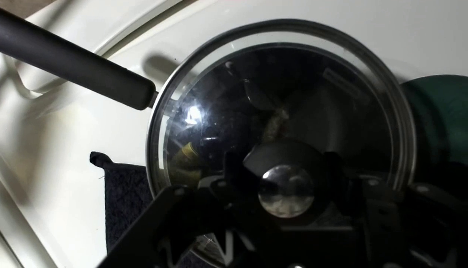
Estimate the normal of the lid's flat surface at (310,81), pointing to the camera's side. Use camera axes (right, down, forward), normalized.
x=-0.04, y=0.17, z=-0.98

